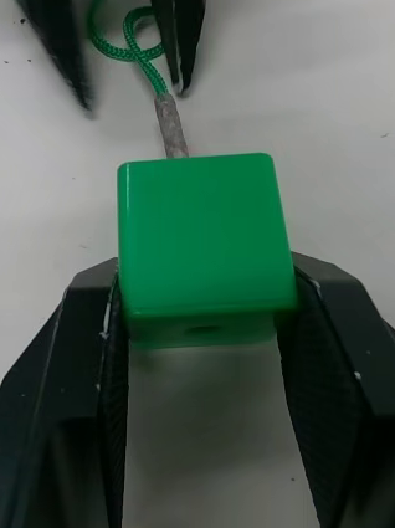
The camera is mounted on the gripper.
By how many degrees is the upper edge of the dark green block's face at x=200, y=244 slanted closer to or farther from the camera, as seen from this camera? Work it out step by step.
Normal (right, down, forward): [0.02, -0.36, -0.93]
Result: 23° farther from the camera
